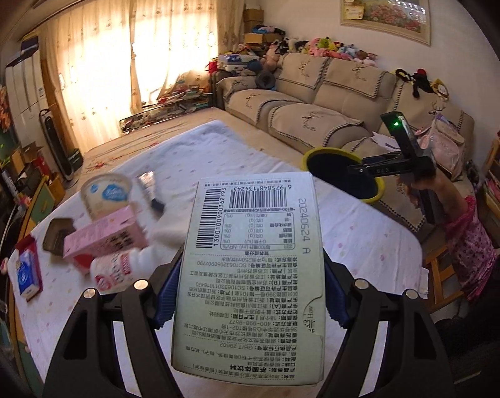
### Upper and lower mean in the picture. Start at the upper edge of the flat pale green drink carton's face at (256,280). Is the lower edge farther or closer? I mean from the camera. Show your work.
Normal (right, down, forward): [-0.15, -0.63, -0.76]
Result: closer

